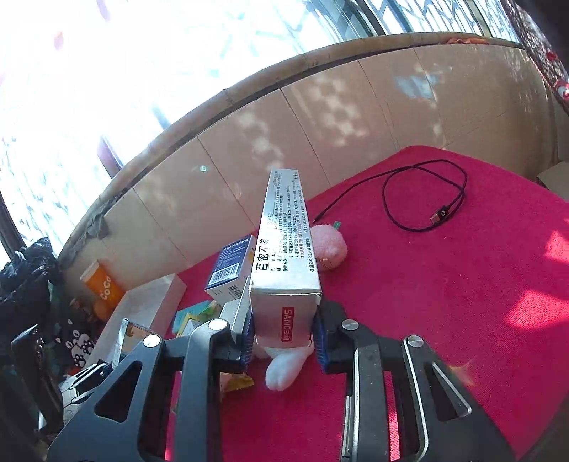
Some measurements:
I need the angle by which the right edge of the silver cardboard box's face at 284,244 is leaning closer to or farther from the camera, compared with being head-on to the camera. 3 degrees farther from the camera
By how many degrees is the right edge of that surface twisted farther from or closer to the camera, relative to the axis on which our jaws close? 1 degree farther from the camera
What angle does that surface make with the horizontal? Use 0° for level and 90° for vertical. 30 degrees
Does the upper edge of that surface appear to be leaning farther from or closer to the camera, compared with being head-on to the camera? farther from the camera
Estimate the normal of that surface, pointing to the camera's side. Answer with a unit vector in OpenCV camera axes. x=0.03, y=-0.84, z=-0.54
